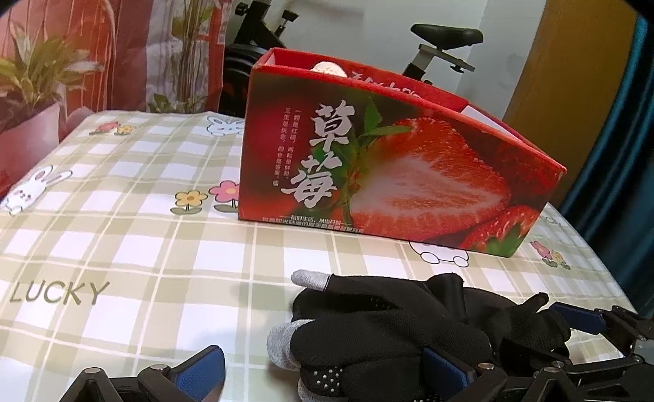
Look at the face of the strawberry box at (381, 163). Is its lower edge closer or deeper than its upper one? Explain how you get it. Normal (right, down, forward): x=0.09, y=0.53, z=-0.84
Result: deeper
